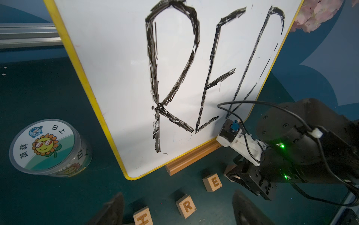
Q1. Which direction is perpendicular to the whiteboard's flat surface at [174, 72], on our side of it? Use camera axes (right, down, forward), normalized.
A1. (0.52, 0.52, -0.67)

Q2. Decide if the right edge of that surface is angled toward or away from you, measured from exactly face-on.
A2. Away from me

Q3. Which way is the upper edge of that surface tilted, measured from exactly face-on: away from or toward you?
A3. Toward me

